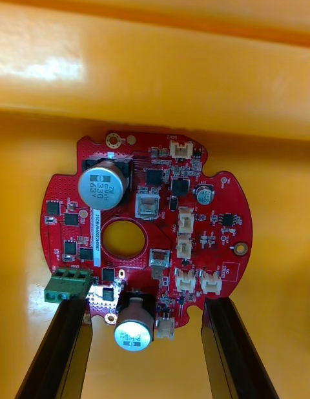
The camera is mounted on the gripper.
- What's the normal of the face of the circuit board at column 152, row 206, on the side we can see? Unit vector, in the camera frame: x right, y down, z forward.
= x=-0.02, y=0.30, z=-0.95
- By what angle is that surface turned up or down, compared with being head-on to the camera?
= down by 19°
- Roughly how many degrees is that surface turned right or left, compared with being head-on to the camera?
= left by 2°
